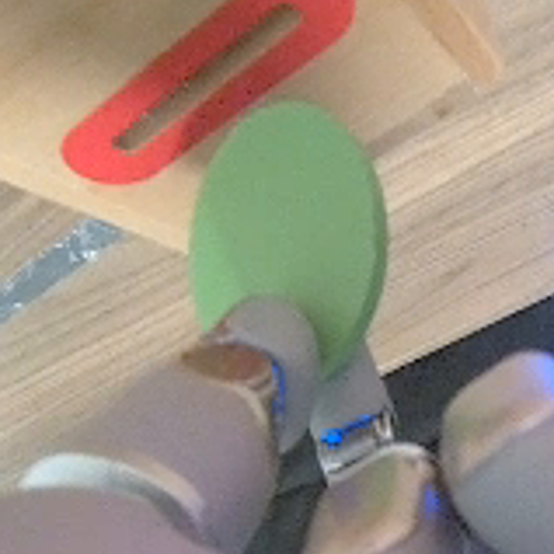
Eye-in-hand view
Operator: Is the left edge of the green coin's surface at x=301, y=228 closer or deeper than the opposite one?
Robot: Deeper
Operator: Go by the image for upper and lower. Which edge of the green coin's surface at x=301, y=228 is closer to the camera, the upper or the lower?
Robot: The lower edge
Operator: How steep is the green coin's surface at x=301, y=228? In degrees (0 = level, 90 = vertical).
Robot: 89°
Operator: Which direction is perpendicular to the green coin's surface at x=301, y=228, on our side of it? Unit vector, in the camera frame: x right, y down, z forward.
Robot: x=-0.56, y=-0.30, z=-0.77
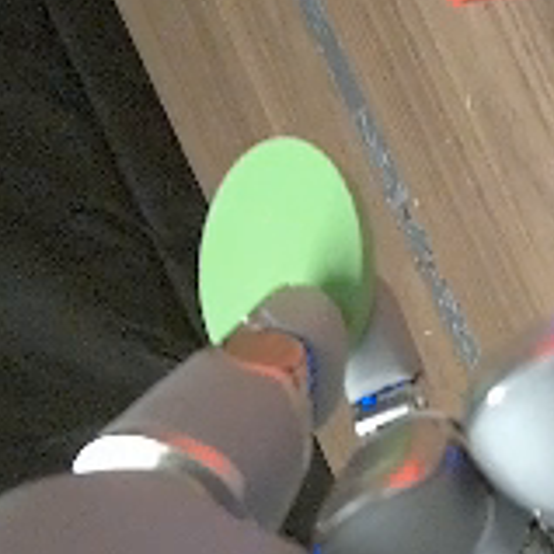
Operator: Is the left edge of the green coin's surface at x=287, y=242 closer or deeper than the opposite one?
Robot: Deeper
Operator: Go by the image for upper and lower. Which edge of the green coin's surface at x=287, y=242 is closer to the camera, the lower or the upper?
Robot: The lower edge
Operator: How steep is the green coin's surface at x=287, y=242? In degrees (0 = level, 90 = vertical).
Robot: 40°
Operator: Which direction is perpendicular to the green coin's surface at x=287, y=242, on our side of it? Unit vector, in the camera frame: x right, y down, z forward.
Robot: x=-0.61, y=-0.12, z=-0.78
